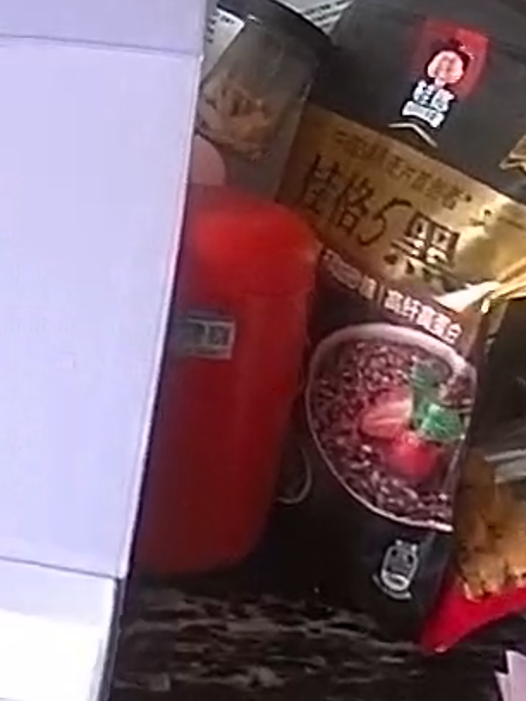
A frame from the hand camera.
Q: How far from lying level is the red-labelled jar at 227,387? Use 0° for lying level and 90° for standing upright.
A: 89°
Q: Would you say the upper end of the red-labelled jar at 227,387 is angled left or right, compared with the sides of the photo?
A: Right
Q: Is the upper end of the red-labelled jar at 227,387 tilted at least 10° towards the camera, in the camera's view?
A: Yep
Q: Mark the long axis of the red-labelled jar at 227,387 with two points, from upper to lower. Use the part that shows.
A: 258,192 and 191,583
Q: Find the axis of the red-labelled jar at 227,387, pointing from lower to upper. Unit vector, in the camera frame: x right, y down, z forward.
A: [0.19, -0.94, -0.29]
